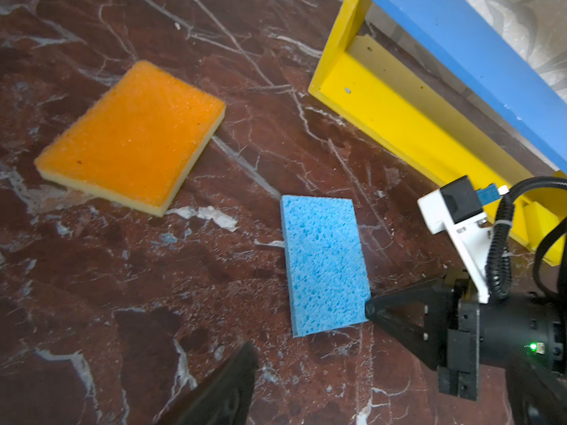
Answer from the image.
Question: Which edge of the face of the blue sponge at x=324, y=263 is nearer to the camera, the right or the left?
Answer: left

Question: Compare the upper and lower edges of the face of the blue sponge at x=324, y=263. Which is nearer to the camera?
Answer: lower

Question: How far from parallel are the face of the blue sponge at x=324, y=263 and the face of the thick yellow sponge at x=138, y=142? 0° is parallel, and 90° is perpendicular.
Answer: 3 deg

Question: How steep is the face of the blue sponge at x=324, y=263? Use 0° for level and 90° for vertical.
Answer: 1 deg

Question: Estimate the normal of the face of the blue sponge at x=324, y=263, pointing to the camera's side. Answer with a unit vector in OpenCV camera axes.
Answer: x=0.23, y=-0.42, z=-0.88

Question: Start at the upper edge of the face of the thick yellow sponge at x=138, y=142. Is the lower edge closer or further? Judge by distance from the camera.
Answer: closer

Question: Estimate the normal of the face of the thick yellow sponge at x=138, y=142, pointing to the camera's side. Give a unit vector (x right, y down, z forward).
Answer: x=0.27, y=-0.41, z=-0.87

